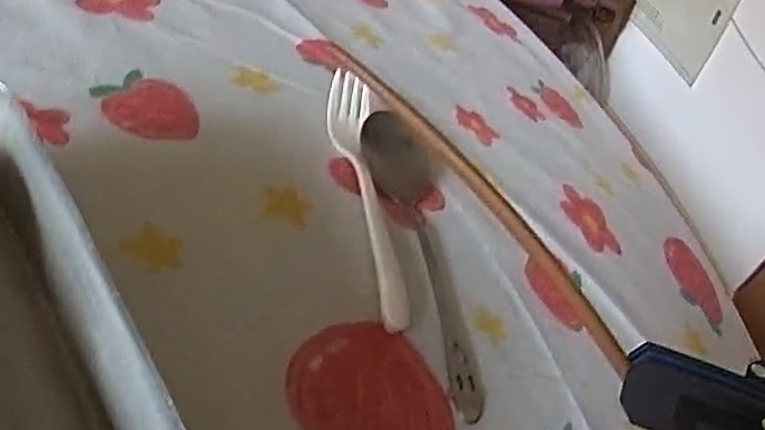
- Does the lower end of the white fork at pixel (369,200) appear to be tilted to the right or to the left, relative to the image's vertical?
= Right.
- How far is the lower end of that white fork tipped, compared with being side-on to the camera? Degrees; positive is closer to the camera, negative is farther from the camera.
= 41
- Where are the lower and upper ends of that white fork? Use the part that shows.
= (399,331) and (328,72)
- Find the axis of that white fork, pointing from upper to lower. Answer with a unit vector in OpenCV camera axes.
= x=0.20, y=0.76, z=-0.62
